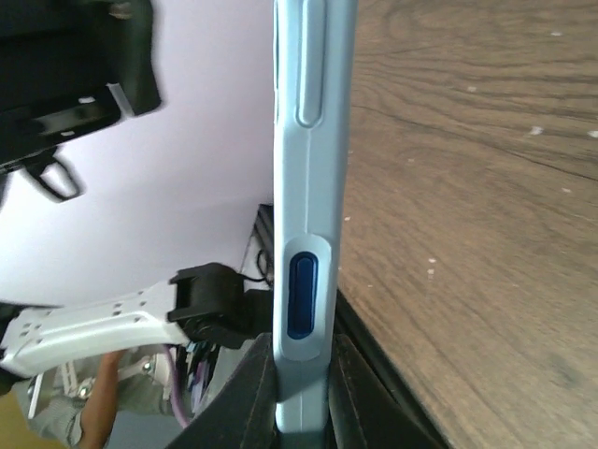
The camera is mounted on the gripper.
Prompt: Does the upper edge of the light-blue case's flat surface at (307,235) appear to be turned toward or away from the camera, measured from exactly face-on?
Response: toward

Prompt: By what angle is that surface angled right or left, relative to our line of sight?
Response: 5° right

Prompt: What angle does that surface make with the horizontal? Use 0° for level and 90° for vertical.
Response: 75°

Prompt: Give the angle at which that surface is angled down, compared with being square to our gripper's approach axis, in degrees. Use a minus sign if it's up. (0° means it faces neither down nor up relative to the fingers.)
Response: -8

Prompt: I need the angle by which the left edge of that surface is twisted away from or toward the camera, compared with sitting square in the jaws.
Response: 4° toward

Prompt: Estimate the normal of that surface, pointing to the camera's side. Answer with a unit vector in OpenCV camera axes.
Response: [0.06, 0.30, -0.95]

